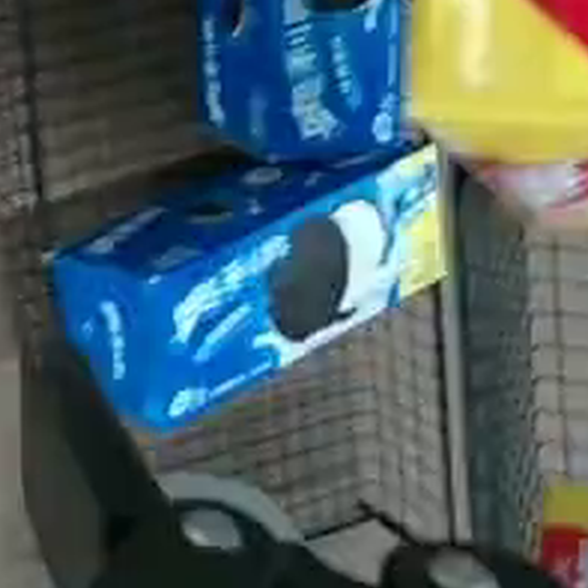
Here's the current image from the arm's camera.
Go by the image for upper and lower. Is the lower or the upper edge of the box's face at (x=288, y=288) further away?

lower

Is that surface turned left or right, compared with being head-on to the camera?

right

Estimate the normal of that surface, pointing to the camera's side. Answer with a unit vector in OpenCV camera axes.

(0.79, 0.27, -0.56)

